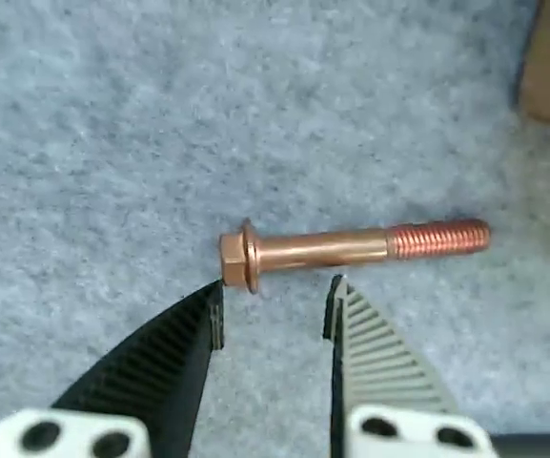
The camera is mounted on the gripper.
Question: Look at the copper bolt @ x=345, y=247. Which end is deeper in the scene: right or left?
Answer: The right end

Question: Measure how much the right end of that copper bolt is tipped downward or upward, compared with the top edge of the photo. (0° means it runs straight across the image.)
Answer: 6 degrees upward

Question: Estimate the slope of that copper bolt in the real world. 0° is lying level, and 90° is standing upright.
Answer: 4 degrees

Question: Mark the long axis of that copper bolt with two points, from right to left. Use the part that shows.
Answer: x=490, y=233 and x=220, y=260

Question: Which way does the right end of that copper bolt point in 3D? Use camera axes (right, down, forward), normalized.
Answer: (0.99, -0.10, 0.08)

